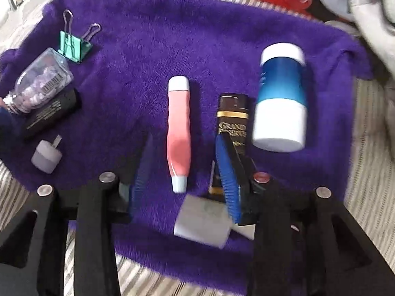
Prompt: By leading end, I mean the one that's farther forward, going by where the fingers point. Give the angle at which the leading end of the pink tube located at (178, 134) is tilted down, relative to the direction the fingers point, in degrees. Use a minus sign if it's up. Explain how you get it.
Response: Ends: upper (178, 76); lower (179, 192)
Axis, lower to upper (right, down, forward): x=-0.04, y=-0.98, z=0.17
Fingers: x=-0.06, y=-0.53, z=0.84
Result: -48

